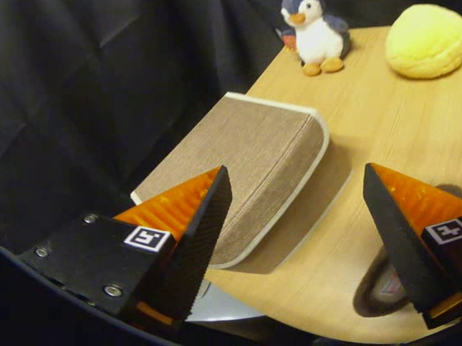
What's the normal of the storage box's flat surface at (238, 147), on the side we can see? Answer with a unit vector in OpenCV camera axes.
[-0.59, -0.45, -0.68]
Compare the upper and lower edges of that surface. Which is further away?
upper
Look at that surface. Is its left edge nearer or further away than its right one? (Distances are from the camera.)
further away
